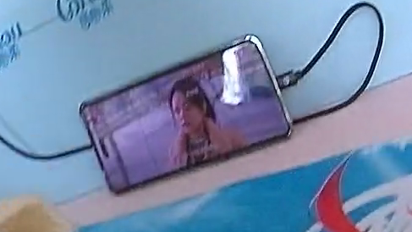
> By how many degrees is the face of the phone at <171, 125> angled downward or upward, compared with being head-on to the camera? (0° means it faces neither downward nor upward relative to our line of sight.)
down by 2 deg
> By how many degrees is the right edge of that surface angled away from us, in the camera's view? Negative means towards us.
-9
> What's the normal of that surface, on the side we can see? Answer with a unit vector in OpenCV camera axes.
[-0.10, 0.01, -1.00]
